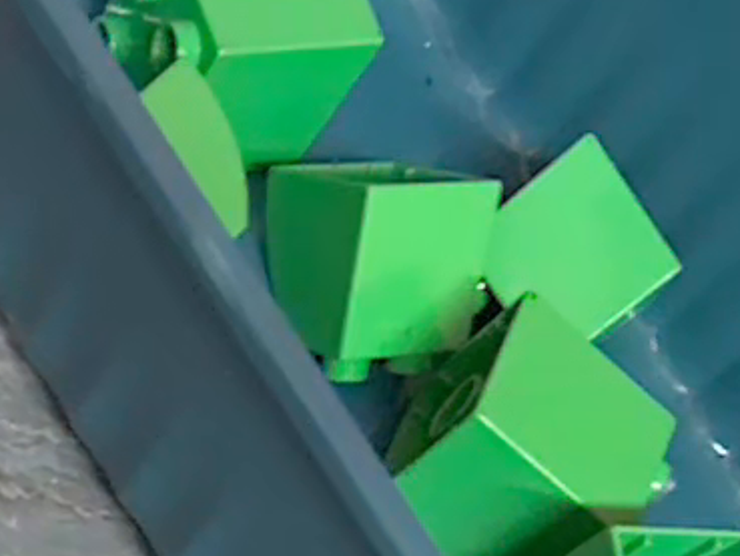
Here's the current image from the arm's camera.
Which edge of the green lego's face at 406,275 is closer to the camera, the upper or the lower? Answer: upper
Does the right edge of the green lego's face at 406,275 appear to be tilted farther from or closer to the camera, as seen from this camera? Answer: farther
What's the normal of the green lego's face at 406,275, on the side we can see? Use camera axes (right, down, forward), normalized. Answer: (0.59, 0.19, -0.78)
